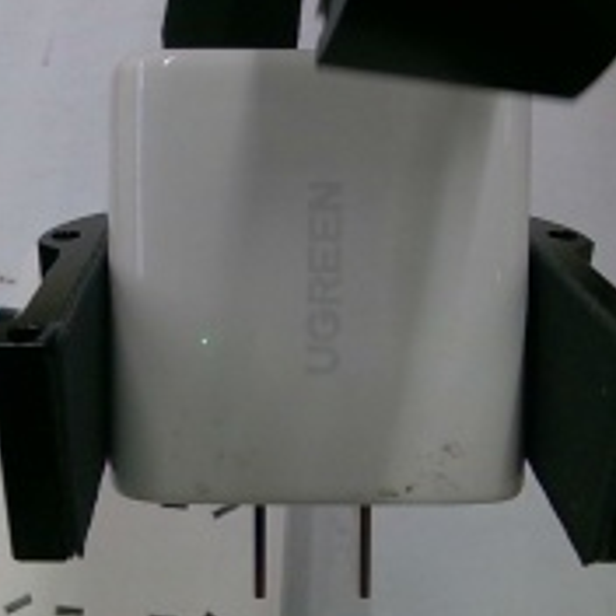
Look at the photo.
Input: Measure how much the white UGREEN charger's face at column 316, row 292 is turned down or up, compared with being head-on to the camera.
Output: Down by 6 degrees
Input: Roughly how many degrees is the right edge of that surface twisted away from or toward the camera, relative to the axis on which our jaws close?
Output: Toward the camera by 1 degree
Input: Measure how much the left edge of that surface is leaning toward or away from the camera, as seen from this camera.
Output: Toward the camera by 5 degrees
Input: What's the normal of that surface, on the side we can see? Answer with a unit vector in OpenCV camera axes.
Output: [0.07, 0.12, -0.99]
